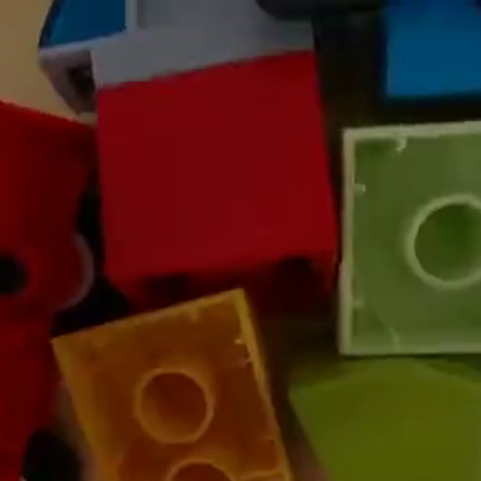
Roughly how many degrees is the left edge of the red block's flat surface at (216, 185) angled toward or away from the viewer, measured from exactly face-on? away by 8°
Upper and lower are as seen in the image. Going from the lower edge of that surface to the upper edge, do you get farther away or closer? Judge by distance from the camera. farther away
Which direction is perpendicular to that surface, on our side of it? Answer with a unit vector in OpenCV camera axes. (-0.10, -0.25, -0.96)
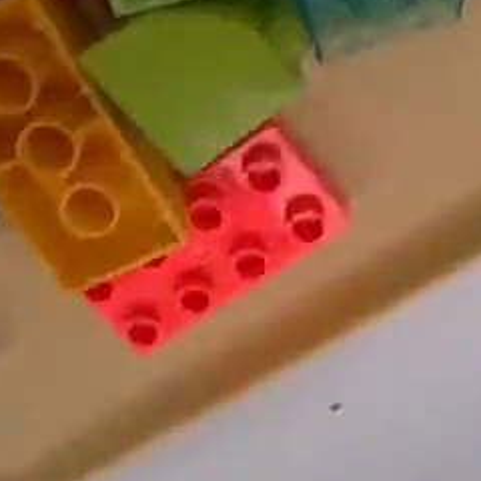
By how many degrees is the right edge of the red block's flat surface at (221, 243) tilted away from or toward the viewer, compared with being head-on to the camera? toward by 1°
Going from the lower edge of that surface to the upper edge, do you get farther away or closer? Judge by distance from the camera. closer
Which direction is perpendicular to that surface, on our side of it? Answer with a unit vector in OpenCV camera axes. (0.01, 0.50, -0.86)
